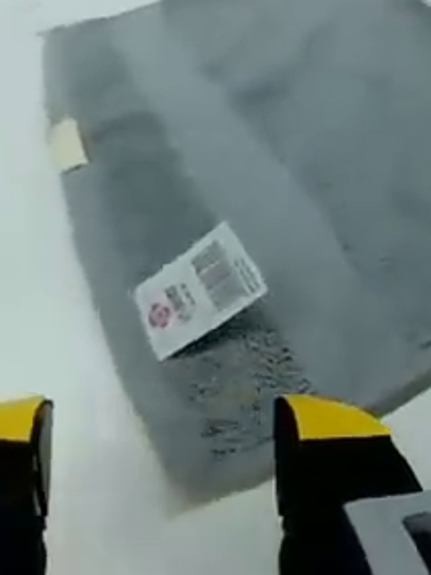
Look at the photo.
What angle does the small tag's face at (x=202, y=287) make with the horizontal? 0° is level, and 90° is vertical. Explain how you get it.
Normal (right, down, forward): (-0.37, -0.38, -0.85)
Up: (-0.01, -0.52, -0.86)
Result: 22°.
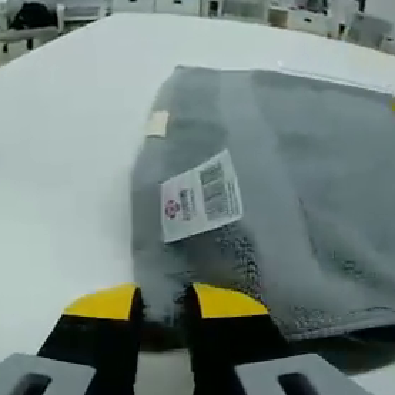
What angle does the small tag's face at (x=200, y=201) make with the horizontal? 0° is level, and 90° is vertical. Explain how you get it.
Normal (right, down, forward): (-0.48, -0.50, -0.72)
Up: (0.10, -0.75, -0.65)
Result: 37°.
